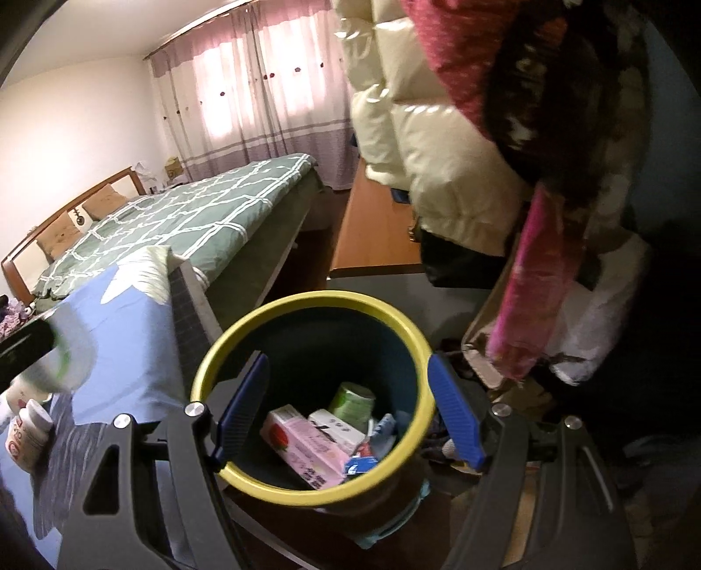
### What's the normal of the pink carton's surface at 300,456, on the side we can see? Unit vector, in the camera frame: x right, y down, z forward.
[-0.39, -0.19, -0.90]

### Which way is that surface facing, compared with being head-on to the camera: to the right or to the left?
left

